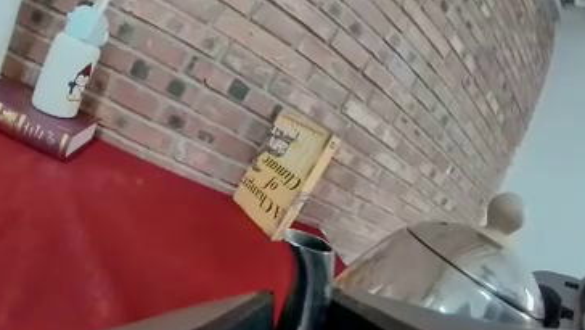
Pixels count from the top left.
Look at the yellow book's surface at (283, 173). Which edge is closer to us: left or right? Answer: the right edge
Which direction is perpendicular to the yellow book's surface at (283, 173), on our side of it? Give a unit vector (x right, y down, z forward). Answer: x=-0.56, y=-0.24, z=-0.79
